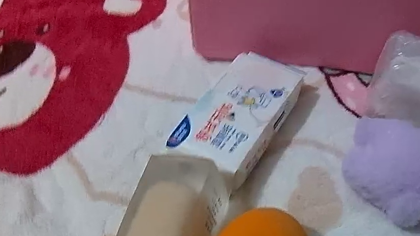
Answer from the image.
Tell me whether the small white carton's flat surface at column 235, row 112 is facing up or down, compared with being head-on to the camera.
up
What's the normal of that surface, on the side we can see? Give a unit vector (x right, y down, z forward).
[-0.04, -0.63, -0.77]
